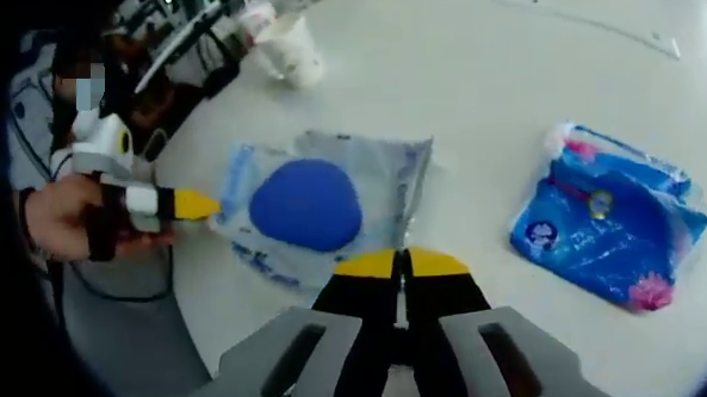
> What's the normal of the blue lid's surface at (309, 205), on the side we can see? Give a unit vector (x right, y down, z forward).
[-0.43, -0.39, -0.81]
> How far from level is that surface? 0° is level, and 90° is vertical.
2 deg
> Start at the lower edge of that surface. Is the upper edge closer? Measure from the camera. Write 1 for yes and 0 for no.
0
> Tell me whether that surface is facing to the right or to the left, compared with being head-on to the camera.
Left
